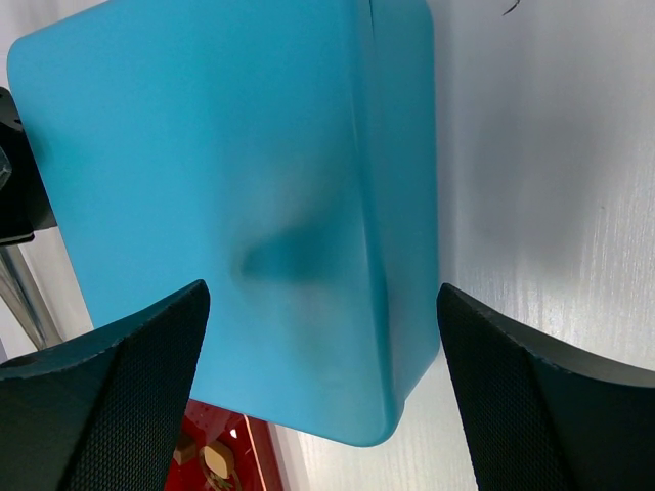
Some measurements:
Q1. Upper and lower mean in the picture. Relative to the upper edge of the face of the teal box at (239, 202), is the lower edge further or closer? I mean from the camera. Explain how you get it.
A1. Normal (right, down, forward): x=-0.47, y=0.28, z=-0.83
Result: Further

